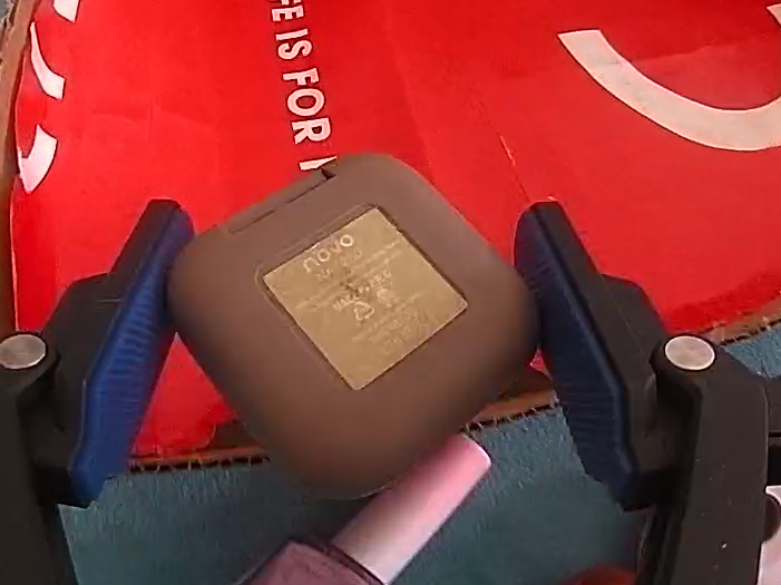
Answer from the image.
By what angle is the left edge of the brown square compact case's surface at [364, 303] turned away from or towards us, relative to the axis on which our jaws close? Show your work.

Normal (right, down, forward): x=0.15, y=-0.38, z=-0.91
Line between the fingertips: x=1.00, y=-0.01, z=0.07
Result: towards us by 5 deg

